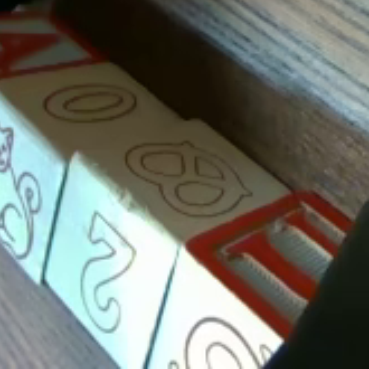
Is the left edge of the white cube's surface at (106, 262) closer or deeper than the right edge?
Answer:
Deeper.
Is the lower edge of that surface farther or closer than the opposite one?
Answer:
Farther.
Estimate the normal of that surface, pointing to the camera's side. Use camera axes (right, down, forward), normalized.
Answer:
[-0.76, 0.23, -0.61]
